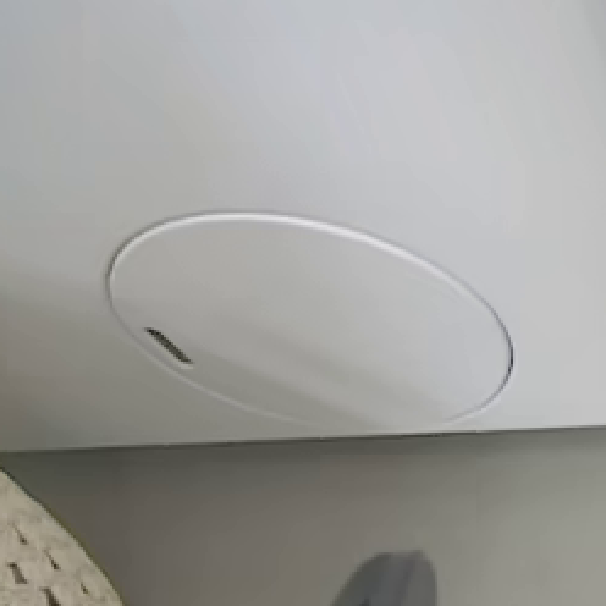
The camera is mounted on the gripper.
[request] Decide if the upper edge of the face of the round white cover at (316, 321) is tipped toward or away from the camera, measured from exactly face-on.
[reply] Toward.
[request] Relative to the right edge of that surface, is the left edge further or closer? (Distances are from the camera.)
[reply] Further.
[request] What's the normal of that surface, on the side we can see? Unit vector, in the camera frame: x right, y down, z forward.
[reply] (-0.23, 0.83, -0.51)
